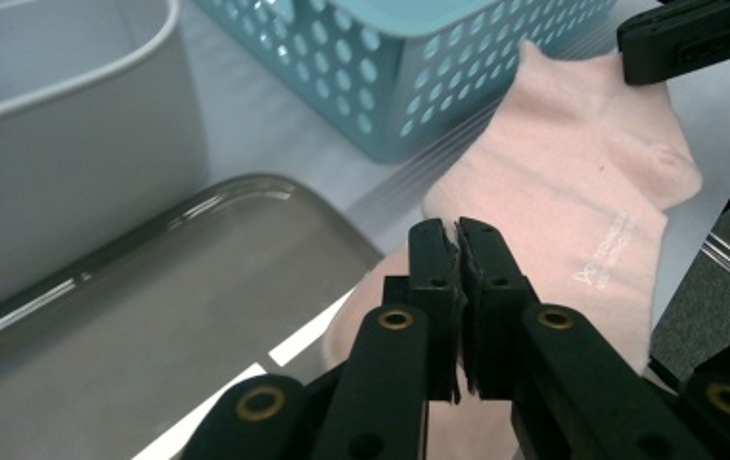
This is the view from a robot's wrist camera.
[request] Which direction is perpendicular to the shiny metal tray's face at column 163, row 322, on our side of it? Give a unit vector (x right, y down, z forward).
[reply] x=0.10, y=-0.51, z=-0.86
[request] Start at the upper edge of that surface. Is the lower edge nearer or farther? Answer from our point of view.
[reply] Nearer.
